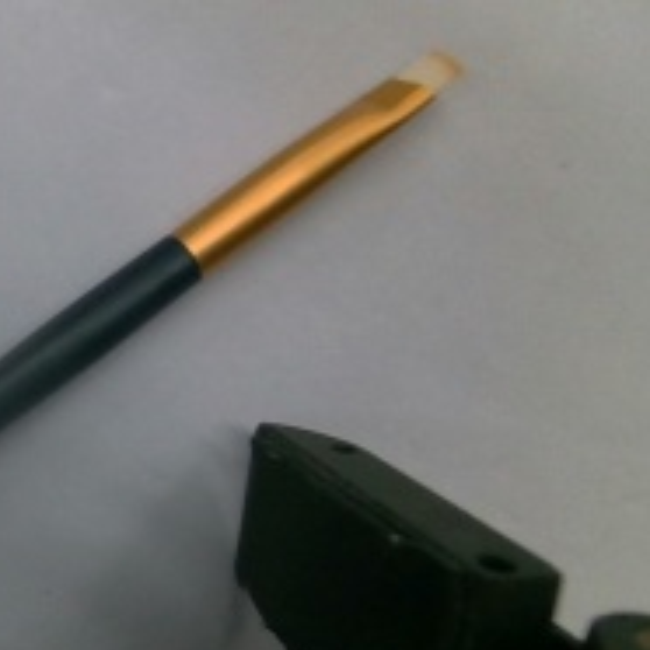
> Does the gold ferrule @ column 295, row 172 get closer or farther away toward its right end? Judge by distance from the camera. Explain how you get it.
Ends: right column 423, row 79; left column 187, row 250
Axis, left to right (right, down, forward): [0.72, -0.57, 0.41]
Result: farther away
